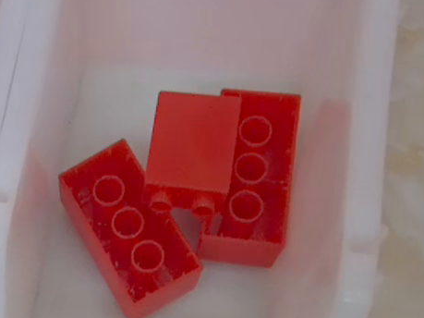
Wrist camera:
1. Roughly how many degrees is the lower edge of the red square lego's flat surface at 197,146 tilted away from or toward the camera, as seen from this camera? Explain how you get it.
Normal (right, down, forward): x=0.15, y=-0.55, z=-0.82
Result: Toward by 35 degrees
